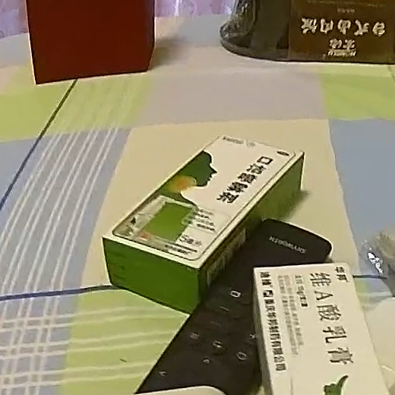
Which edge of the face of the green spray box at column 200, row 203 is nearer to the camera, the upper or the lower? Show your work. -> Normal (right, down, forward): (-0.04, -0.82, -0.57)
Result: The lower edge.
